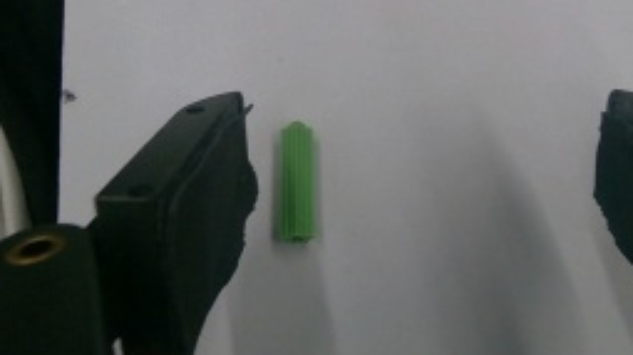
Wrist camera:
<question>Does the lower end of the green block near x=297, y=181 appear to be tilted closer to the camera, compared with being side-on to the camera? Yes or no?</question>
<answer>yes</answer>
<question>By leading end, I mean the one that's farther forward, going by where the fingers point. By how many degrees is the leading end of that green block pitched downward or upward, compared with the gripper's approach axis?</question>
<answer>40 degrees up</answer>
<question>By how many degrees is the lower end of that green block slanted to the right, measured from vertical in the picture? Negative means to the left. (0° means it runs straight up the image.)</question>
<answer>-1</answer>
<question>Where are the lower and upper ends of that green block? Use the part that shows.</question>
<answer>x=296, y=242 and x=299, y=122</answer>
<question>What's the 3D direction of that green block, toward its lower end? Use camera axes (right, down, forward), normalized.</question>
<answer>(0.01, 0.92, -0.40)</answer>
